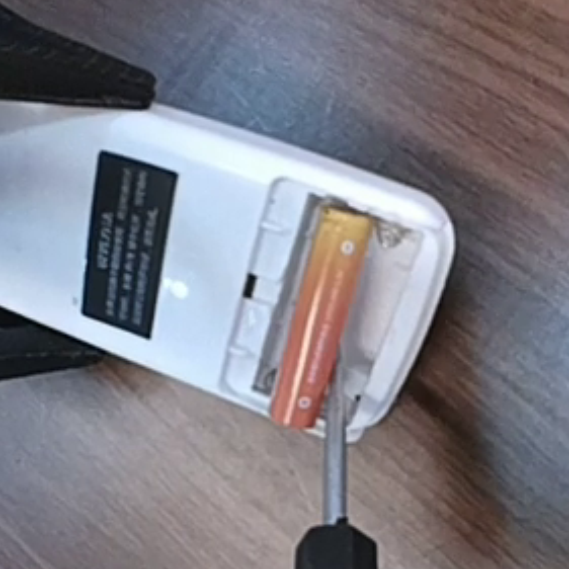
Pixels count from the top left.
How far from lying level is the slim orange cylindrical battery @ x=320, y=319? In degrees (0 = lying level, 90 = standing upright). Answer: 17°
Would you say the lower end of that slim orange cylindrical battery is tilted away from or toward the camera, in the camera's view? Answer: away
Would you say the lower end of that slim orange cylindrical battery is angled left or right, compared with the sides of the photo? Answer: left
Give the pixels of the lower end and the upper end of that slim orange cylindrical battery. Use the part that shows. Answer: x=290, y=426 and x=350, y=212
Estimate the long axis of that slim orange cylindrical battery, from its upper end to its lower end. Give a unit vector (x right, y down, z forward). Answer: x=-0.24, y=0.93, z=0.29
